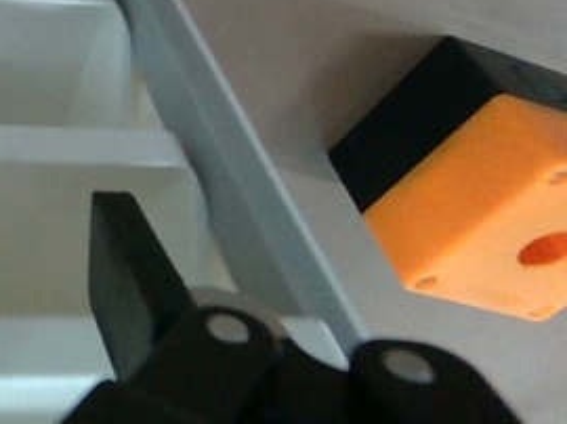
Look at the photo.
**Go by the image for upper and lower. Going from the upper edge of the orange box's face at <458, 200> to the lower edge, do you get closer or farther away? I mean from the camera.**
closer

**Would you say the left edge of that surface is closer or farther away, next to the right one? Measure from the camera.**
farther away

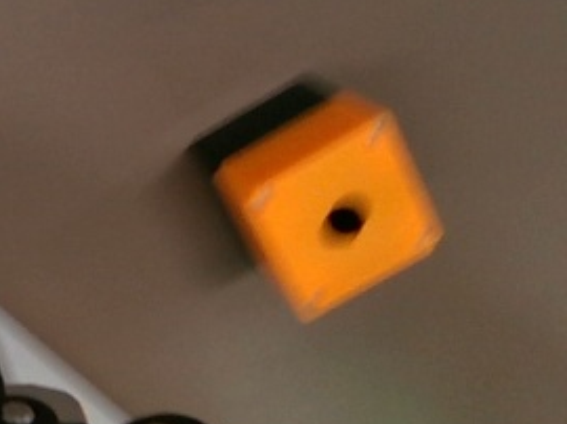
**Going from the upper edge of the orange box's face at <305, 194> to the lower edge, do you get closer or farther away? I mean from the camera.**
farther away

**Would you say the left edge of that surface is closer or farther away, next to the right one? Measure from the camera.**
closer

